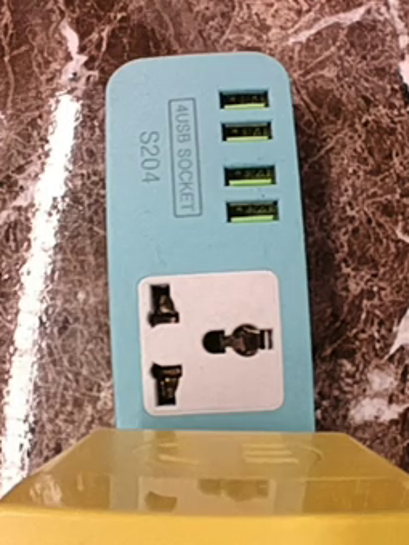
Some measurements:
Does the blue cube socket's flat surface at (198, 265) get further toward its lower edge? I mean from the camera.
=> no
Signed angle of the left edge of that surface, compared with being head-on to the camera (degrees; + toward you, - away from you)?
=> -2
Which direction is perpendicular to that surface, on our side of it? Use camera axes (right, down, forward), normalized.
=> x=-0.03, y=-0.15, z=-0.99
